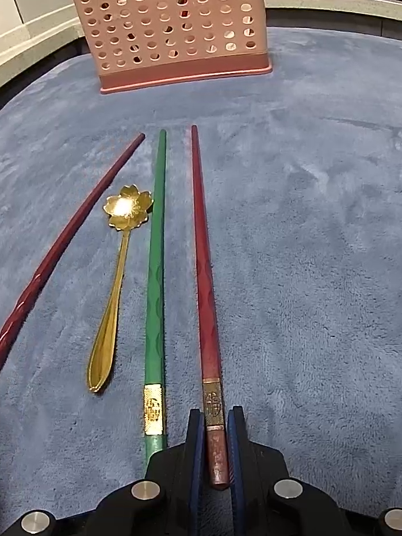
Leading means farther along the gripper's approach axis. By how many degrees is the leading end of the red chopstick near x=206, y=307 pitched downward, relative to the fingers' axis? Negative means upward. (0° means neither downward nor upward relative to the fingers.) -45
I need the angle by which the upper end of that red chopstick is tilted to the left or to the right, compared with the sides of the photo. 4 degrees to the left
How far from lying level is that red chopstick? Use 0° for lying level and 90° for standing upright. 1 degree
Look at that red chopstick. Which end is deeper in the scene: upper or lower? The upper end
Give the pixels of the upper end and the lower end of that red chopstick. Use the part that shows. x=194, y=125 and x=220, y=489
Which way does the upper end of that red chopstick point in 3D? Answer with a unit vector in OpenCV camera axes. [-0.05, -0.75, 0.66]
